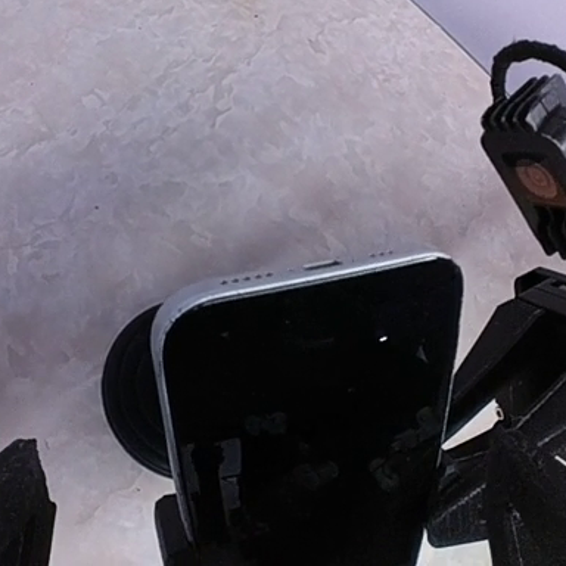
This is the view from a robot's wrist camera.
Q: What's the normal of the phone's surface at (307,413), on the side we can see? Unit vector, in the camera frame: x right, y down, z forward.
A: x=0.32, y=0.32, z=-0.89
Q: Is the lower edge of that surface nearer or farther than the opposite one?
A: Farther
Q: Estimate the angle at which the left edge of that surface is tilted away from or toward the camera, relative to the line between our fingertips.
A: 16° toward the camera
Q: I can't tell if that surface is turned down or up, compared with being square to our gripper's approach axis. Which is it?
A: Up
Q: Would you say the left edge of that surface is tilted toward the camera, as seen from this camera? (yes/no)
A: Yes
